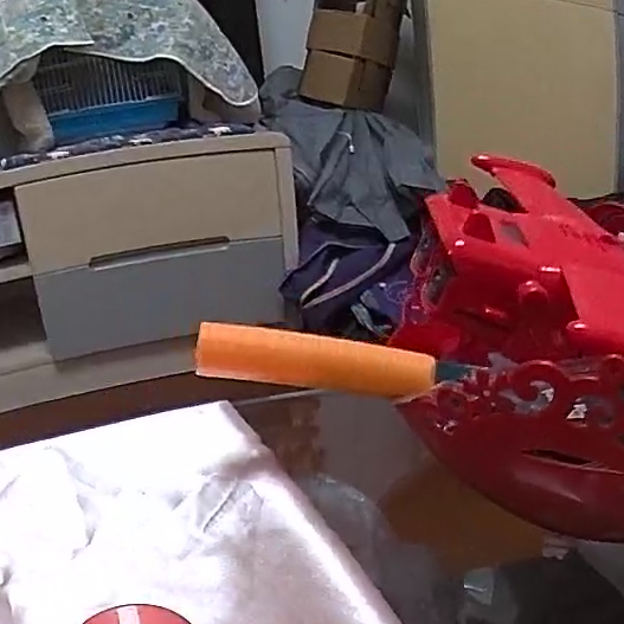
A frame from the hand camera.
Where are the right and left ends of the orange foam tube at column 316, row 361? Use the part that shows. column 435, row 381 and column 196, row 349
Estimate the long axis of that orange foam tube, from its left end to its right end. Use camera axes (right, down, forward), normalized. (0.98, 0.12, 0.14)
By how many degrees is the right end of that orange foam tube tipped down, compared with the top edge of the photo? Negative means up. 8
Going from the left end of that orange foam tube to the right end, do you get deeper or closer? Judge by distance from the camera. Deeper.
